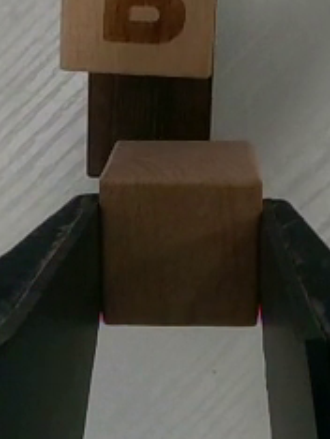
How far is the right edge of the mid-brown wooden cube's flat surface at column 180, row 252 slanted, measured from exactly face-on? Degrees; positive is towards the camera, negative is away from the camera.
1
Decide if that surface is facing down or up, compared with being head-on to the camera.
down
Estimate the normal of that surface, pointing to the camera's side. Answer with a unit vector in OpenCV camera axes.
(-0.04, 0.36, -0.93)
